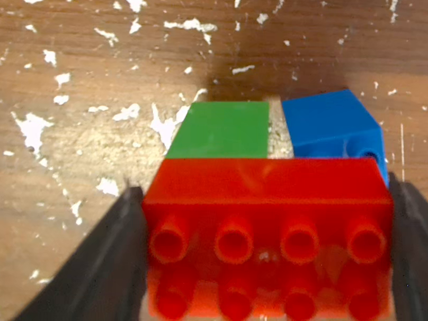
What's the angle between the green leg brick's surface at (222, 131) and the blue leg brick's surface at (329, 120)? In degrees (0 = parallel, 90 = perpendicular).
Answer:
11°
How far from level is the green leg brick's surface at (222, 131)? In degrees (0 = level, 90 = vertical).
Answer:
86°
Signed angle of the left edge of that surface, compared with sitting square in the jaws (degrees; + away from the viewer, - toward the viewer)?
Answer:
-1
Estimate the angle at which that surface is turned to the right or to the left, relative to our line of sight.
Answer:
left by 1°
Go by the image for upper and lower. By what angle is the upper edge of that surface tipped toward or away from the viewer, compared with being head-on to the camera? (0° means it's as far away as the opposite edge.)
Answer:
away by 62°
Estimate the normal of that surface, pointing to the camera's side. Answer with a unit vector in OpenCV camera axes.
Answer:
[-0.02, -0.85, -0.53]
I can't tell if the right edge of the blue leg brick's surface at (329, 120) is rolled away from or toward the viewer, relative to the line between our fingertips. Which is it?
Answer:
toward
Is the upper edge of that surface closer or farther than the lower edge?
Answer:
farther
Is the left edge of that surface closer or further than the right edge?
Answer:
further
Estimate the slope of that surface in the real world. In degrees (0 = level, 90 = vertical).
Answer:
89°
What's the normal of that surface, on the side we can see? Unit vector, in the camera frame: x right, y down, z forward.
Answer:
[-0.20, -0.86, -0.48]
